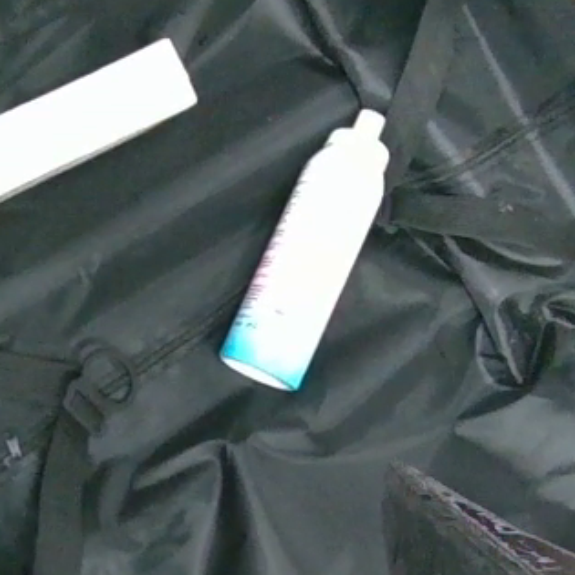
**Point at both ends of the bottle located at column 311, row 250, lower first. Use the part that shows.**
column 255, row 379 and column 372, row 111

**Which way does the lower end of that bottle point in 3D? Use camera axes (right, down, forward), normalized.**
[-0.37, 0.86, -0.34]

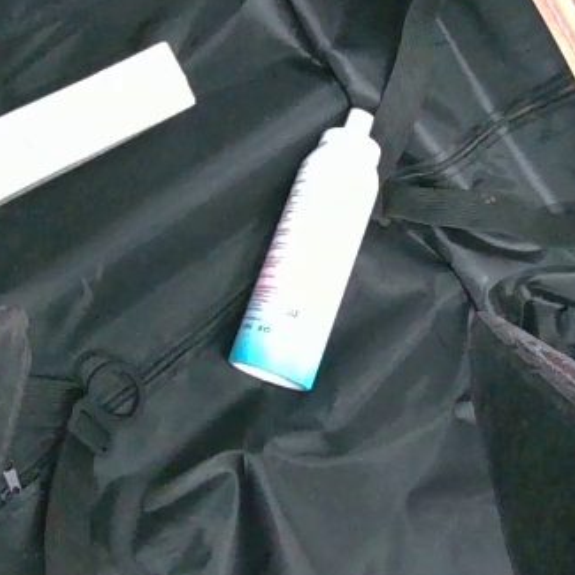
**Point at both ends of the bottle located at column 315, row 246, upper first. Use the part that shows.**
column 363, row 110 and column 267, row 381

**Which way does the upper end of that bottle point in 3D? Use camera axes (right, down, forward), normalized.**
[0.32, -0.89, 0.31]

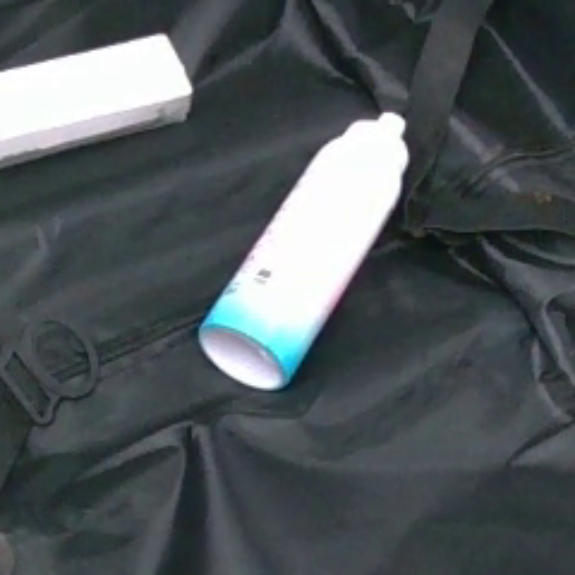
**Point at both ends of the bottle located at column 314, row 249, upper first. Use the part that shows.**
column 395, row 114 and column 236, row 380

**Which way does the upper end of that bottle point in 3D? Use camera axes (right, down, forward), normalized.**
[0.43, -0.70, 0.57]

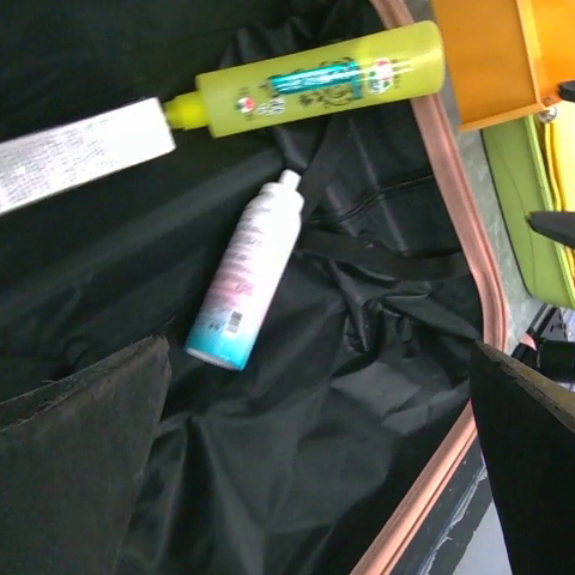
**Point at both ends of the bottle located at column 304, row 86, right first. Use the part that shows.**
column 443, row 55 and column 166, row 117

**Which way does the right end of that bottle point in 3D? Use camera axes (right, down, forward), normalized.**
[0.97, -0.24, -0.04]

